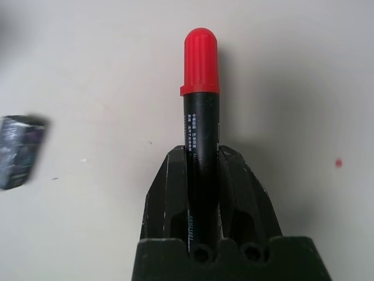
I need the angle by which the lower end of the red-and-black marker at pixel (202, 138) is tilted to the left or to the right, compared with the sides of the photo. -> Right by 2°
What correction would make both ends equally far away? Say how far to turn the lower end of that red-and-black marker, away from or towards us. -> Turn it towards us by 2°
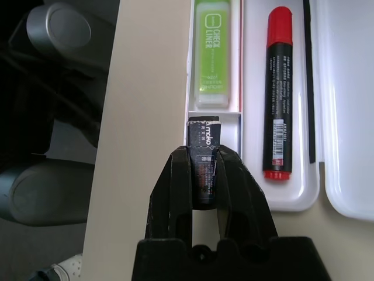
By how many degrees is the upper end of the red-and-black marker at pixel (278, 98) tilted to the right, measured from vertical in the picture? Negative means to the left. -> 1
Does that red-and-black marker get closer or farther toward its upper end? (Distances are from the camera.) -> Farther
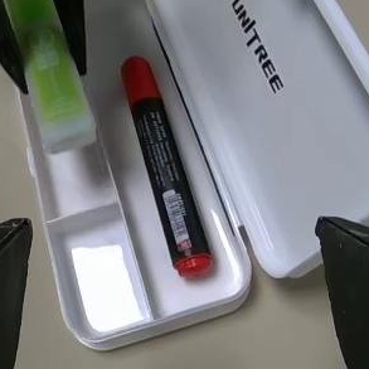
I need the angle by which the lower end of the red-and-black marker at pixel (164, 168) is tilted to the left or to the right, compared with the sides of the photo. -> Right by 16°
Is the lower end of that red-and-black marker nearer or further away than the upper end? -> Nearer
